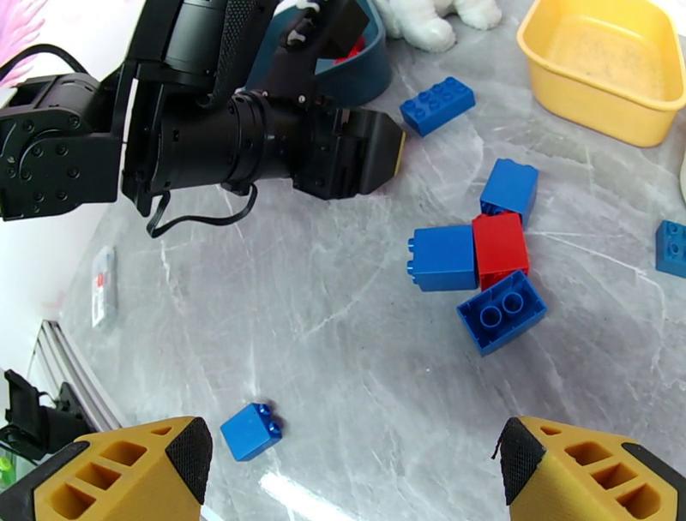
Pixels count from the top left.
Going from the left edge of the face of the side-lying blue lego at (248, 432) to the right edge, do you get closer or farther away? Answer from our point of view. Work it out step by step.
Normal (right, down, forward): (-0.36, -0.42, -0.83)
Result: closer
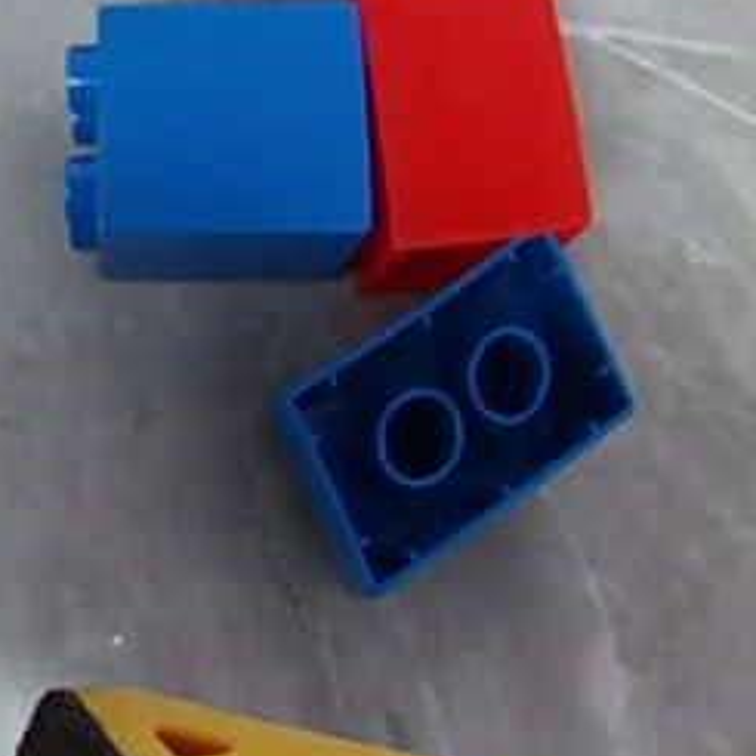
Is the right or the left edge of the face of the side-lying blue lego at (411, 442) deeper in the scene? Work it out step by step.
Normal (right, down, forward): (0.17, -0.09, -0.98)
Result: the right edge
